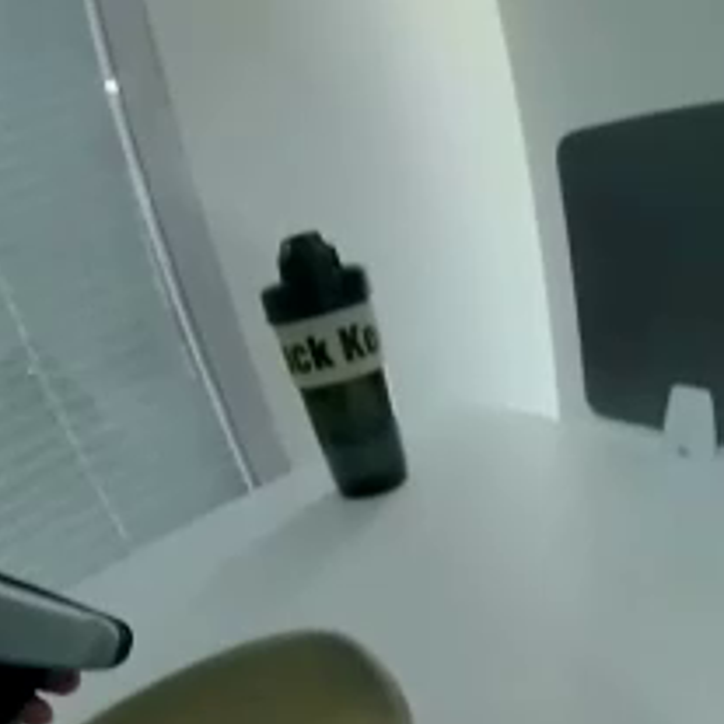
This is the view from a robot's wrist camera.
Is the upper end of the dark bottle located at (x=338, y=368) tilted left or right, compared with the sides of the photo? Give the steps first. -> Ends: upper (x=303, y=233); lower (x=372, y=495)
Result: left
